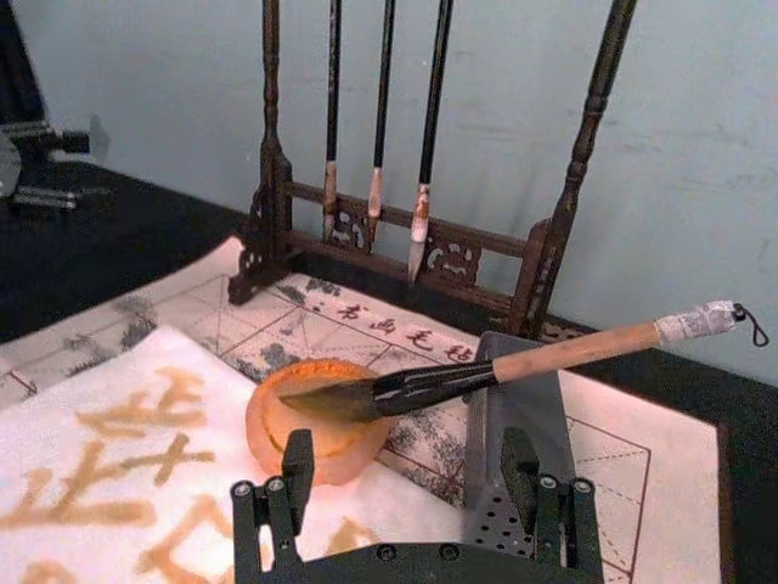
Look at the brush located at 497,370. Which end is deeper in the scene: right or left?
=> The left end
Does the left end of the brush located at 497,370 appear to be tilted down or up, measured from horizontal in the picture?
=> Down
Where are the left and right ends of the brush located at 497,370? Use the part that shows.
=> 283,419 and 749,312
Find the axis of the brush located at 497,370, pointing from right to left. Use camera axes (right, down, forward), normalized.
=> [-0.89, 0.28, 0.36]
